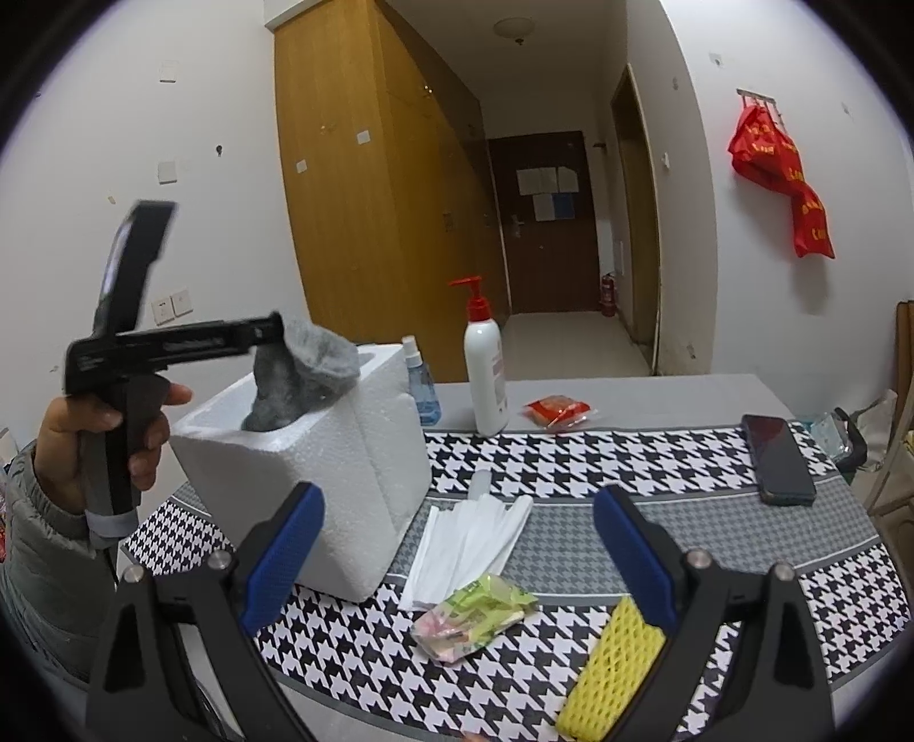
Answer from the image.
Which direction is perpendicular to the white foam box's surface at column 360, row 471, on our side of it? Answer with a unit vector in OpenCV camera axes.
(0.95, -0.04, -0.30)
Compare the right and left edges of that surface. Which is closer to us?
Left
